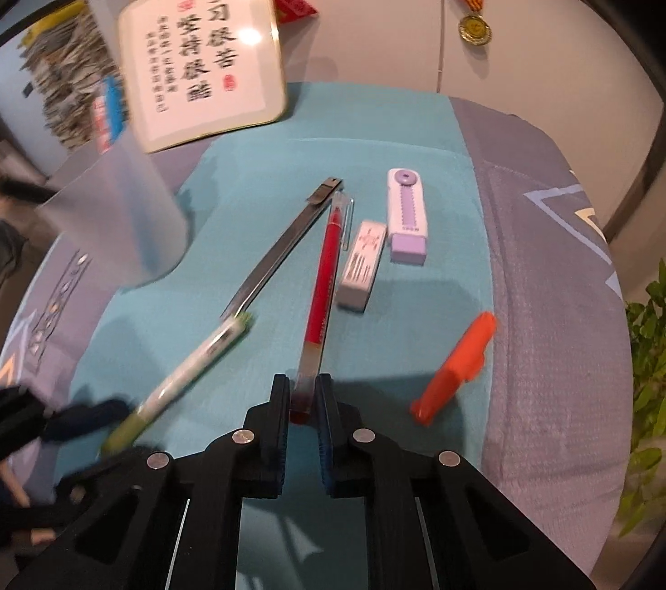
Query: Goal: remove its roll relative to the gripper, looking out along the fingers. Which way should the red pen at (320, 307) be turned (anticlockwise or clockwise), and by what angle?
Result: Turn it 13° anticlockwise.
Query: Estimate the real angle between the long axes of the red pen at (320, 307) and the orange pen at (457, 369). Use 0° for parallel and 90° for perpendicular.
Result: 35°.
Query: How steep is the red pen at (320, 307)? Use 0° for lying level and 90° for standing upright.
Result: 2°.
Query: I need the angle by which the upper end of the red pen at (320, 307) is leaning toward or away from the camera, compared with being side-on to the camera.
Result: 28° away.
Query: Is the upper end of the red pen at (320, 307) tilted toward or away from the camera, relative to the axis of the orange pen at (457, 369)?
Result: Away.
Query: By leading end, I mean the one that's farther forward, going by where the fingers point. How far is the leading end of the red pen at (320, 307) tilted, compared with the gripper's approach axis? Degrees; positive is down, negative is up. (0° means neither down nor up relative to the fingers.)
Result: -53
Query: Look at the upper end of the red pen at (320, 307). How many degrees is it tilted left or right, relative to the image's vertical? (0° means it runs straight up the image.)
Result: 10° right.
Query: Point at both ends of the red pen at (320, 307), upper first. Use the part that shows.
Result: (339, 191) and (298, 423)
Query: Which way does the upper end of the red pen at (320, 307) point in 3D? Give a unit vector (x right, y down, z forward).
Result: [0.14, -0.89, 0.44]
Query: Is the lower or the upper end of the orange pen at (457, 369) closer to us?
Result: Lower.
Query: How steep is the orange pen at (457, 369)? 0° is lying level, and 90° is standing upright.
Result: 4°.
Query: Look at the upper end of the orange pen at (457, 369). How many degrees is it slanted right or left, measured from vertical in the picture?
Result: 36° right.
